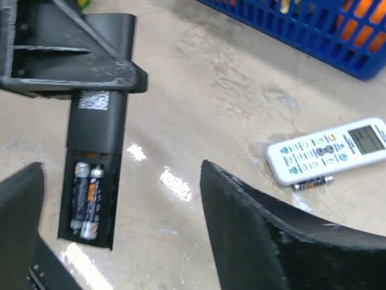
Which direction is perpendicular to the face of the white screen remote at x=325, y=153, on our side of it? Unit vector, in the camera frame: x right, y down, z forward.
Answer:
[-0.05, -0.39, -0.92]
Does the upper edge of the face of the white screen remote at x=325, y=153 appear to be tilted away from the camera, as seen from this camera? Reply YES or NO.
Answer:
YES
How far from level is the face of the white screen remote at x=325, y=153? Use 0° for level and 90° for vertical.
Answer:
0°
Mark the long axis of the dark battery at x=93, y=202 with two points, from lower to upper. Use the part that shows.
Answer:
x=88, y=239 and x=98, y=166
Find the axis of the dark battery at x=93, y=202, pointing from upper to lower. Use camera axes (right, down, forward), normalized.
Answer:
[-0.13, 0.99, -0.01]
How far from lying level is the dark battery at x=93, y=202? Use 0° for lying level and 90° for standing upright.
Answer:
22°
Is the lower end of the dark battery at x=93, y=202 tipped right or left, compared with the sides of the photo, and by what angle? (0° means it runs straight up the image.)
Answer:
8° left
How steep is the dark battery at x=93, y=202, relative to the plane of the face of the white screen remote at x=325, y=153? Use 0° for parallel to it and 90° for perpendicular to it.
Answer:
22°
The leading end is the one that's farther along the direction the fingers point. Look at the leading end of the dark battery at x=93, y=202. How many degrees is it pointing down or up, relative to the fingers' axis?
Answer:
38° up
